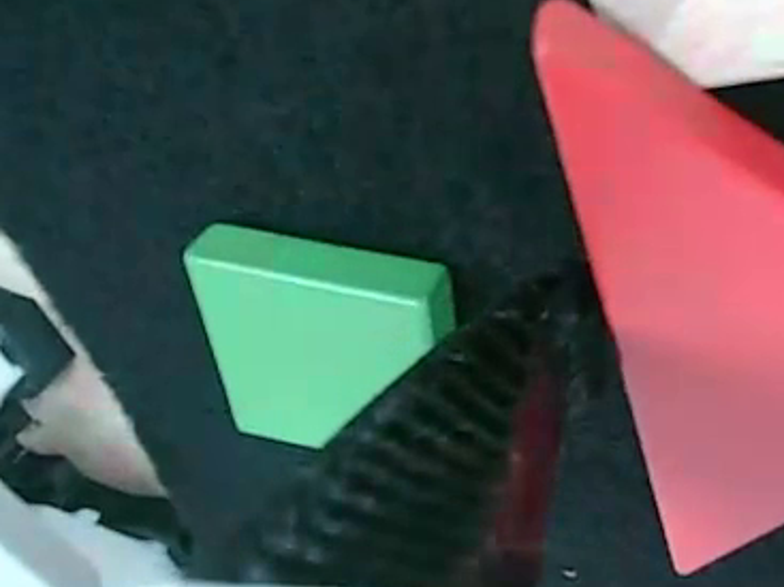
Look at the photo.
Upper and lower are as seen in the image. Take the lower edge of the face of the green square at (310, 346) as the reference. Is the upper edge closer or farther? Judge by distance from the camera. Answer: closer
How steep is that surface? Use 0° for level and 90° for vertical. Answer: 1°
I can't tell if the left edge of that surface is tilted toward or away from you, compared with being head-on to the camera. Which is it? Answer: away
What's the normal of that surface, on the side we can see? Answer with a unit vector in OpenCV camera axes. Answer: (-0.44, 0.62, -0.65)
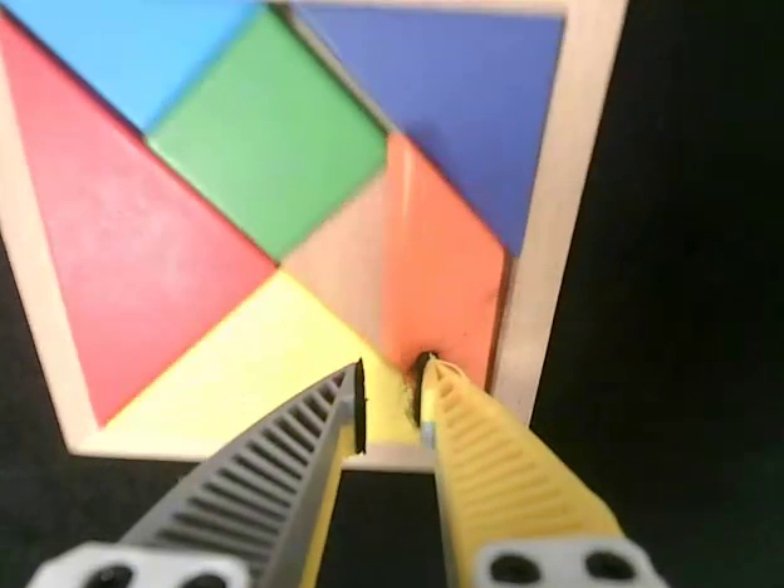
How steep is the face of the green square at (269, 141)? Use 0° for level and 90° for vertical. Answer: 1°
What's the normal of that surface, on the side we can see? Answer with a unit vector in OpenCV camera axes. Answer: (-0.03, 0.44, -0.90)
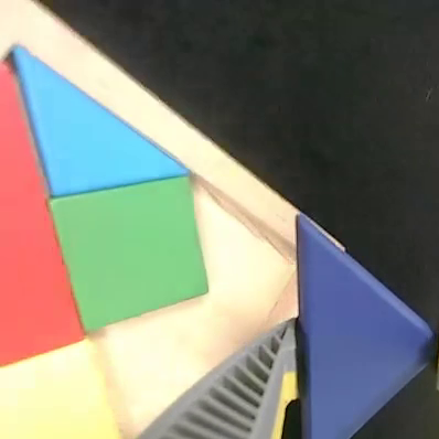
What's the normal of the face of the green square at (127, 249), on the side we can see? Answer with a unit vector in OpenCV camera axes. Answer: (0.40, 0.06, -0.91)
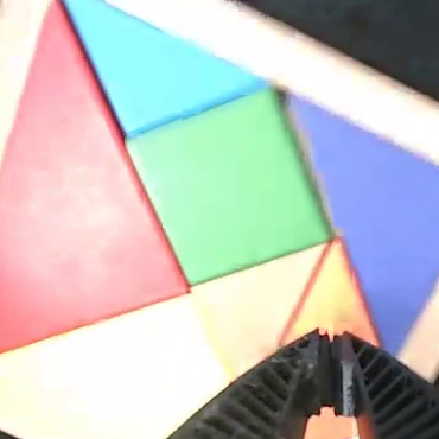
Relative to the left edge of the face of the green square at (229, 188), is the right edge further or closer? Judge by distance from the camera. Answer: closer
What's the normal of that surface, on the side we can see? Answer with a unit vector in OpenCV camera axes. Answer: (-0.29, 0.18, -0.94)
